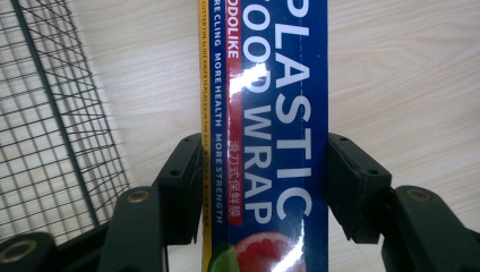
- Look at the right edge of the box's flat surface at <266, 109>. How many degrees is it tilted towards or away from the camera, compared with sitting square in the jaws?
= away by 12°
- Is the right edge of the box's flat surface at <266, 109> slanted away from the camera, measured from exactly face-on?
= yes
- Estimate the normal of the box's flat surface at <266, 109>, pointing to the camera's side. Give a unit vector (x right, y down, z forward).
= [0.21, -0.04, -0.98]
